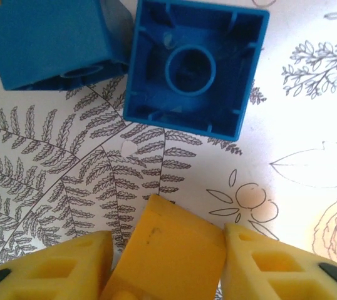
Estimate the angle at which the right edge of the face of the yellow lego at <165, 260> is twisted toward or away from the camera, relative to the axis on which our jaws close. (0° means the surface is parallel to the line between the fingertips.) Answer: 7 degrees away.
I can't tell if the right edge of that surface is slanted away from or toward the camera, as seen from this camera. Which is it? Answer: Away.
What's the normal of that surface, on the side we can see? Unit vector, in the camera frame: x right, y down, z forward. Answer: (0.15, -0.36, -0.92)
